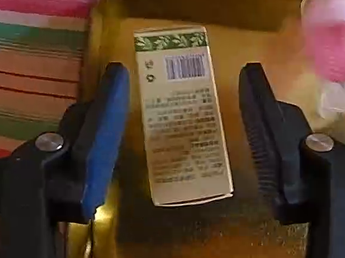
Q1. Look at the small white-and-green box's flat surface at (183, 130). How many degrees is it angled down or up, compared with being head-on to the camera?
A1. Up by 3°

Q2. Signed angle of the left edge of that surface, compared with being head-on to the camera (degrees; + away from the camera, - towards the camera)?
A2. -7

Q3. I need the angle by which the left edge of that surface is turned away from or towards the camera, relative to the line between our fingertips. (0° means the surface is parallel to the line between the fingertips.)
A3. Towards the camera by 7°

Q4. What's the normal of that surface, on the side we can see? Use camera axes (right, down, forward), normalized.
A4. x=0.10, y=-0.05, z=-0.99

